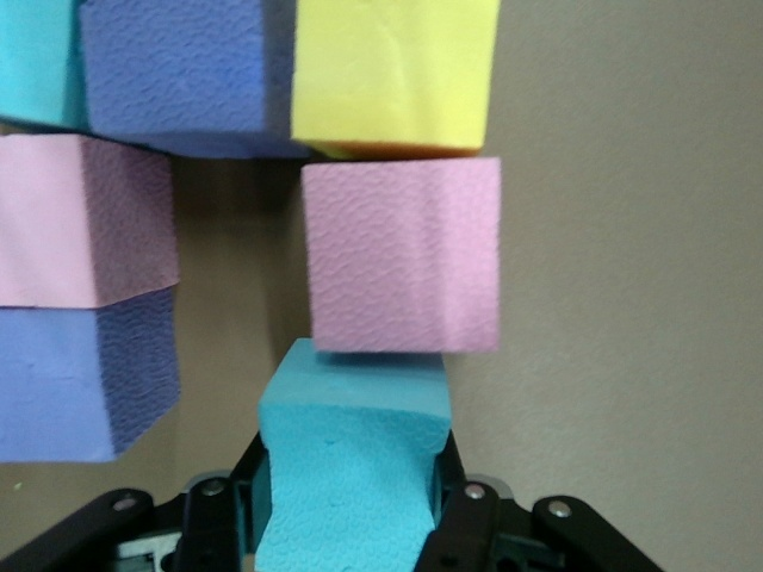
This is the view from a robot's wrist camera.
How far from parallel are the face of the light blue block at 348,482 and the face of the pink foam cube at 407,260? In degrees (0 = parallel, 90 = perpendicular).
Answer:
4°.
